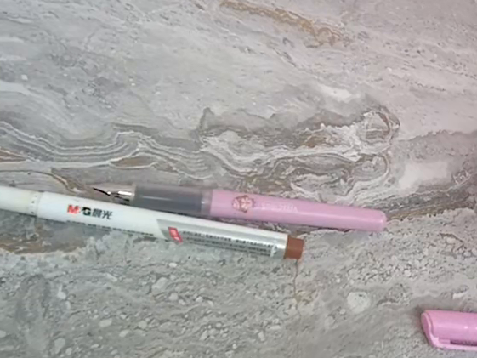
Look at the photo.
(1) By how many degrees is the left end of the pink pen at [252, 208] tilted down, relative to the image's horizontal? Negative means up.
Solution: -6
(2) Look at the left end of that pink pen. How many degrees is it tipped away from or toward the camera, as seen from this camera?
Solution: 1° toward
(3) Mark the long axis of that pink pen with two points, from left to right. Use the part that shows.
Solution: [91, 191] and [386, 221]
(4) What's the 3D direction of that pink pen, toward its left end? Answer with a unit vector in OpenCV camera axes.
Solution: [-0.99, -0.12, 0.00]
